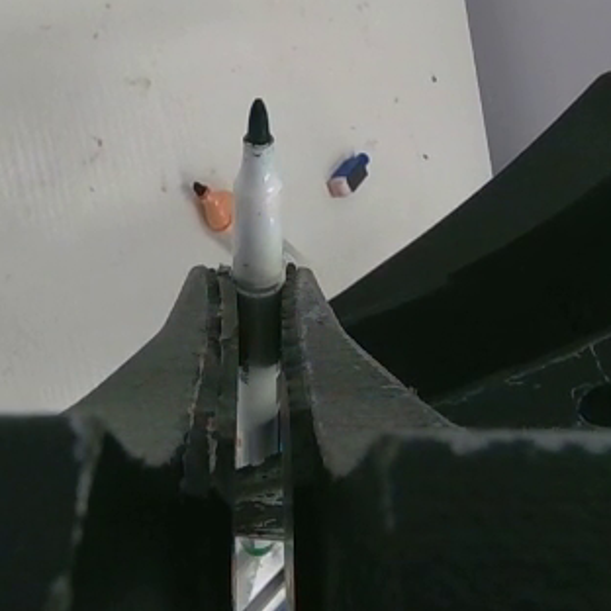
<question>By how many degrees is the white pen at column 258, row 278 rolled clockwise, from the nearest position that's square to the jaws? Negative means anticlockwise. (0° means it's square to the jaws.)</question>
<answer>0</answer>
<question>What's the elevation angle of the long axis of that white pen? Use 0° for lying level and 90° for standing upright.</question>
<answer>20 degrees.</answer>
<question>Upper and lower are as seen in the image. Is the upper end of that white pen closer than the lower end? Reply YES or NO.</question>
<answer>YES</answer>
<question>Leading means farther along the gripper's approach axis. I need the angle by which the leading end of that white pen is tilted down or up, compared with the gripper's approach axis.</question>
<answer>67 degrees up.</answer>
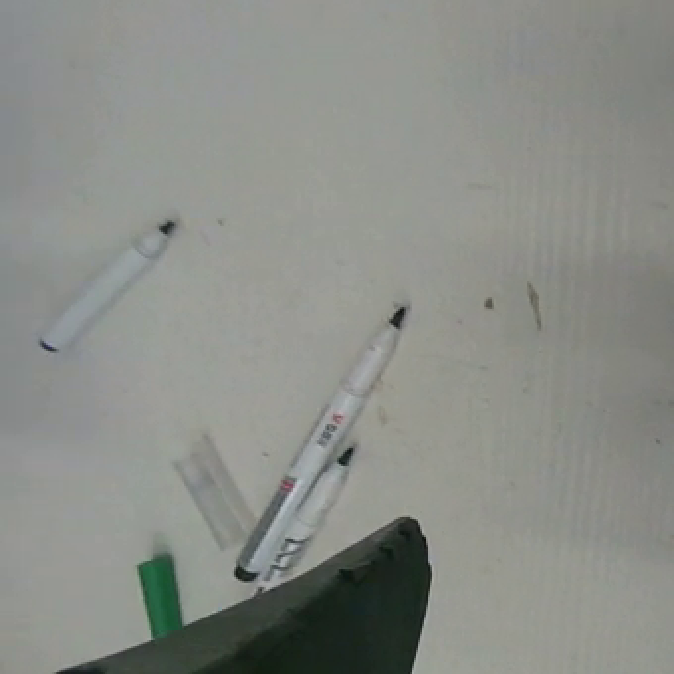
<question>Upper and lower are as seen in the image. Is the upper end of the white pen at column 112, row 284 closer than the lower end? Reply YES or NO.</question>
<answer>YES</answer>
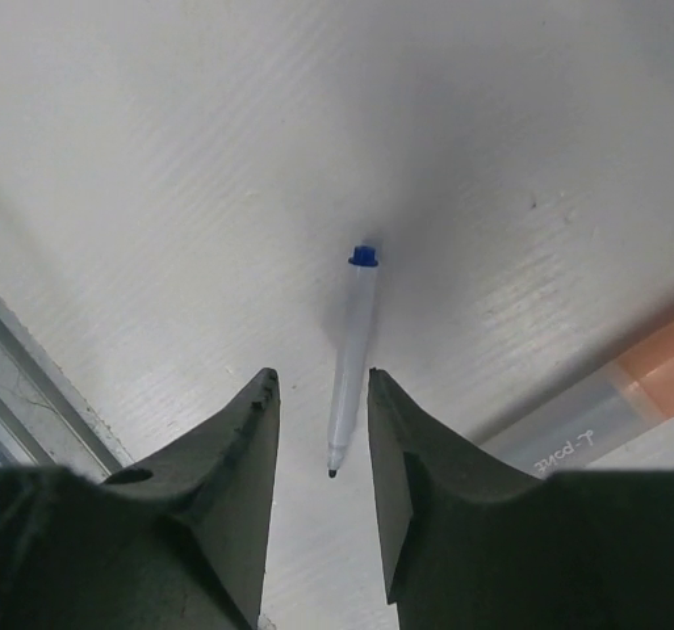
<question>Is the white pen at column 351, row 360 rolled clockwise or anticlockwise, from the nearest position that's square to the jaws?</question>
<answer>Clockwise.</answer>
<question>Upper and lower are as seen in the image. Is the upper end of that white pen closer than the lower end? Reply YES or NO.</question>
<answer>YES</answer>
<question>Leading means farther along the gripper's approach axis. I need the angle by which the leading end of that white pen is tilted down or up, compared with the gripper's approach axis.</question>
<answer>59 degrees up.</answer>
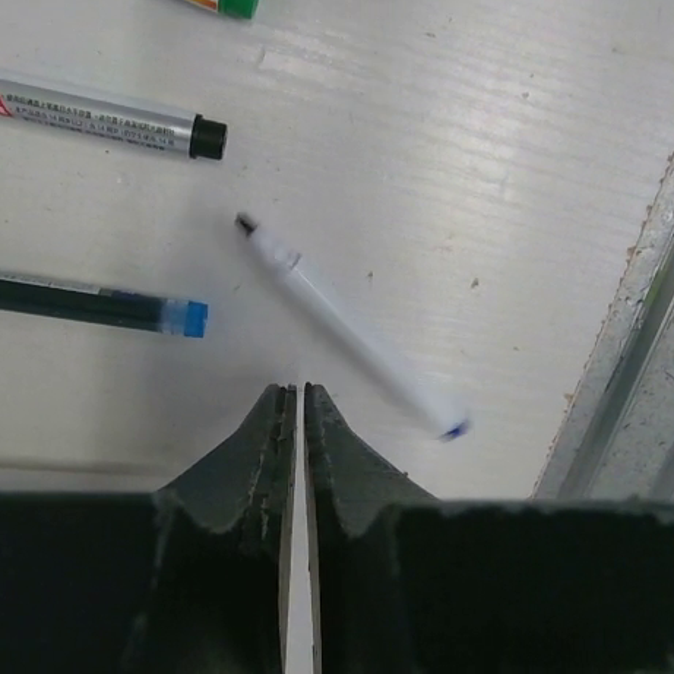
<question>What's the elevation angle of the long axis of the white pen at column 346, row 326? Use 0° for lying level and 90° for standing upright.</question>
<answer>0 degrees.</answer>
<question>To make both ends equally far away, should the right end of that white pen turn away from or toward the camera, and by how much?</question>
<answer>Turn it 19 degrees toward the camera.</answer>
